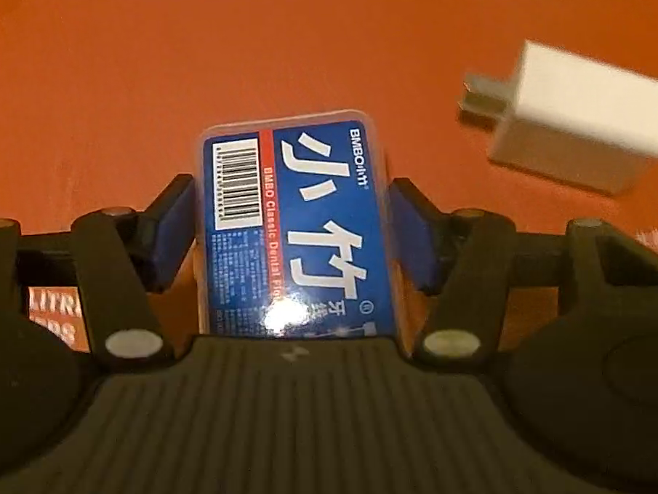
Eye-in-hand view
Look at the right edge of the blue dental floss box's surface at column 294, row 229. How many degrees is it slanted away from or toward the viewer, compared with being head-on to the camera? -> 5 deg toward the viewer
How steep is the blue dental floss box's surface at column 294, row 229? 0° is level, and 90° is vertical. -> 4 deg
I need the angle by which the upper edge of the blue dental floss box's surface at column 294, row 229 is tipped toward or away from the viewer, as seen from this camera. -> 15 deg away from the viewer
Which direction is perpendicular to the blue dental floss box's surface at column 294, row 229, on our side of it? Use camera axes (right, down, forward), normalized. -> x=-0.03, y=-0.23, z=-0.97
